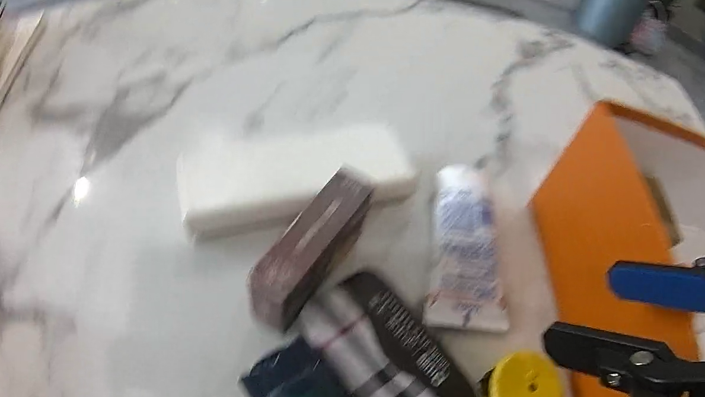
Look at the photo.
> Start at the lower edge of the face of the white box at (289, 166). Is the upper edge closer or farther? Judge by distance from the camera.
farther
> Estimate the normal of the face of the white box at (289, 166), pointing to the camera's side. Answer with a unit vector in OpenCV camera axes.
[0.14, -0.60, -0.79]
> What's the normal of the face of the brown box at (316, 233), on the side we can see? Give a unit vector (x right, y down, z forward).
[0.10, -0.61, -0.79]
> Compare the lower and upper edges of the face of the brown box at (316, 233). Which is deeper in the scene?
upper
